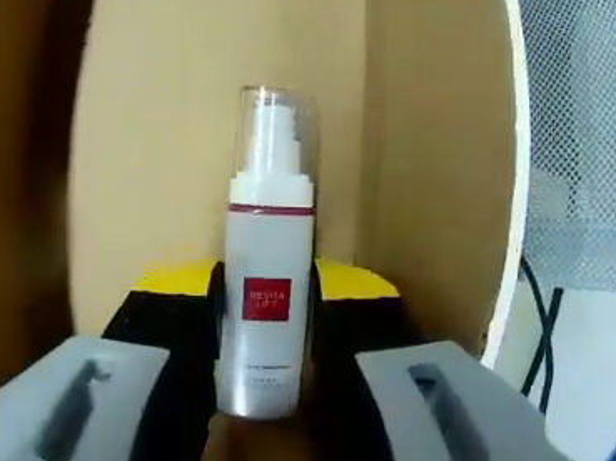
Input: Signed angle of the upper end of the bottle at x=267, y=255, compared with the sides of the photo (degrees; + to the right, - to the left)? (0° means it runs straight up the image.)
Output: 2
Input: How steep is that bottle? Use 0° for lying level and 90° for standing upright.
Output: 13 degrees
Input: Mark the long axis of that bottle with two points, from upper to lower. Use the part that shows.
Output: x=273, y=87 and x=261, y=418
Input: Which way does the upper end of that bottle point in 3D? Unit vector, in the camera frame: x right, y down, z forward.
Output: [0.01, -1.00, 0.01]
